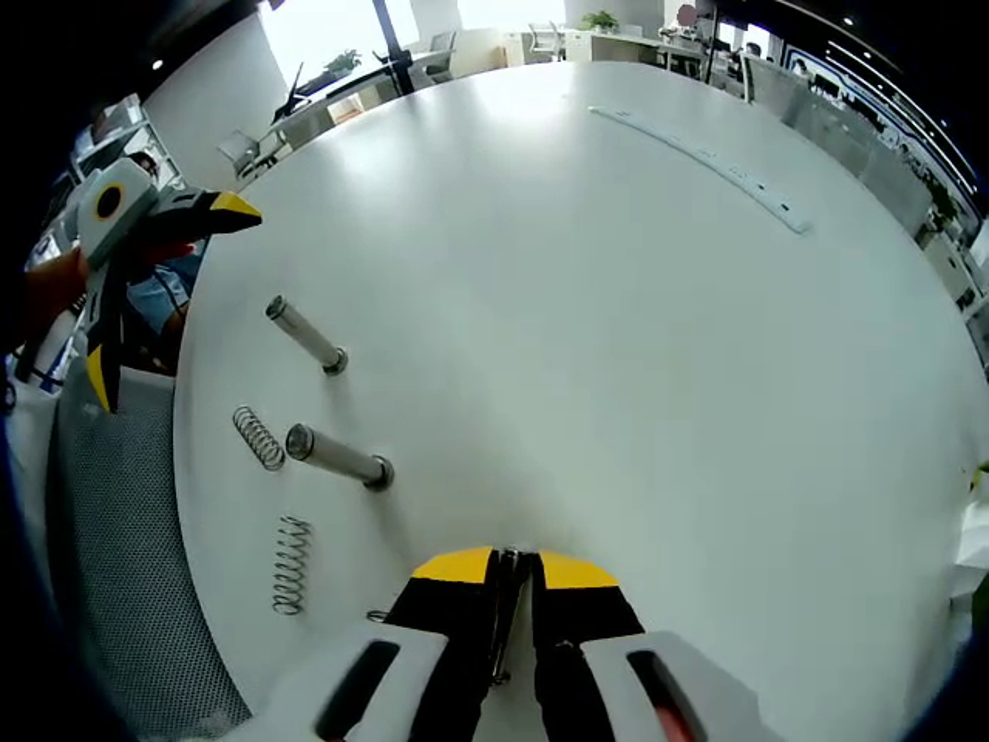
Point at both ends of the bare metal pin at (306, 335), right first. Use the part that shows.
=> (344, 369) and (270, 301)
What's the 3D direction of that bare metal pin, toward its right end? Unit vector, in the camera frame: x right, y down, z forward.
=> [0.13, 0.43, 0.90]
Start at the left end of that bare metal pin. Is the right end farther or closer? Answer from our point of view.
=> Farther.
